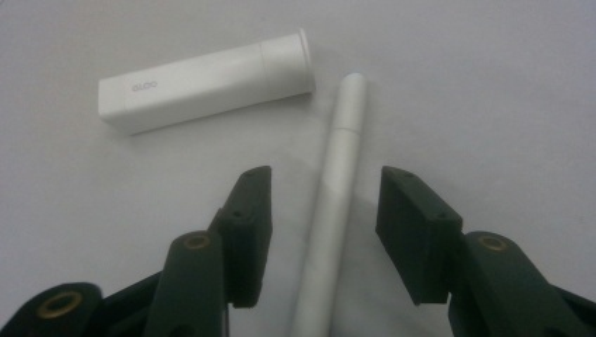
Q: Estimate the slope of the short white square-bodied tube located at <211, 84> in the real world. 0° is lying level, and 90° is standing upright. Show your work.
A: Ends: right <311, 59>; left <99, 114>
Axis, left to right (right, down, forward): (0.97, -0.23, -0.06)
Up: (-0.08, -0.30, -0.95)
Result: 3 degrees
